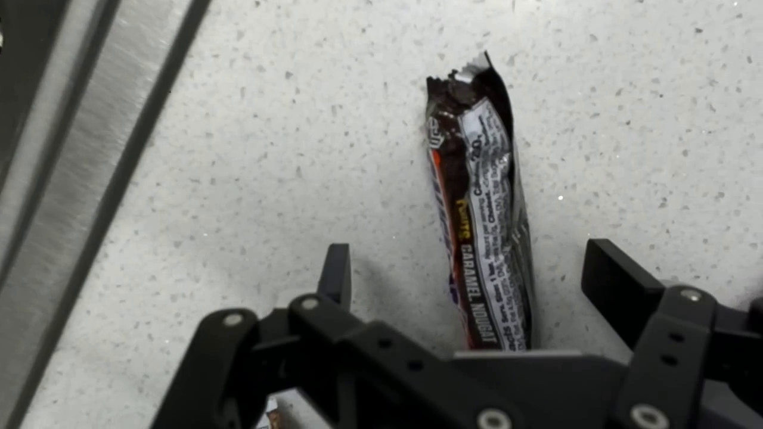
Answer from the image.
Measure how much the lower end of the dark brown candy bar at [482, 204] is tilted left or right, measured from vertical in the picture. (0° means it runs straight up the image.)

Right by 9°.

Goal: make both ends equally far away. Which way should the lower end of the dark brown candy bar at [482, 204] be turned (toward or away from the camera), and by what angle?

Turn it toward the camera by 19°.

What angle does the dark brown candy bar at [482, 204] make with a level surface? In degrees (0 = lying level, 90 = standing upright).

3°.

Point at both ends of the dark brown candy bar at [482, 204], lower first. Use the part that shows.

[504, 351] and [460, 58]

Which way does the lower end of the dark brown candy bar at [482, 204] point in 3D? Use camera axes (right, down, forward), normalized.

[0.21, 0.94, 0.28]

